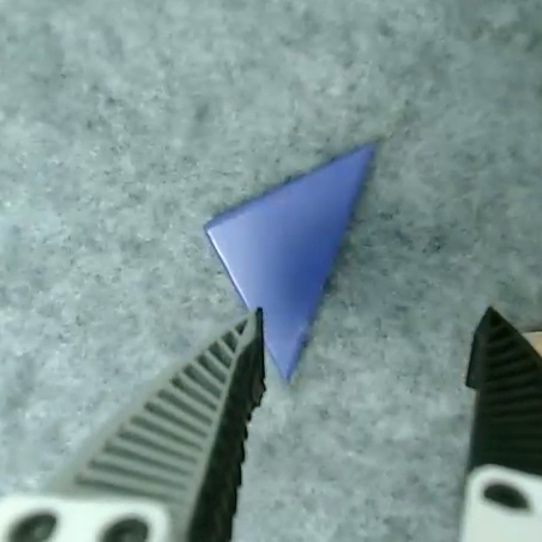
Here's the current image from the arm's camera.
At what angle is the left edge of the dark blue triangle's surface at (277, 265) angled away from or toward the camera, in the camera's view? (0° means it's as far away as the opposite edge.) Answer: 1° away from the camera
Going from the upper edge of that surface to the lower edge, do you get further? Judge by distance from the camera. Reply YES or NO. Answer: YES
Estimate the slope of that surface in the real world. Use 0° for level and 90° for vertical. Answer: 3°
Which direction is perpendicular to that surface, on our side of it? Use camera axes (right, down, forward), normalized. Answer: [-0.03, 0.18, -0.98]
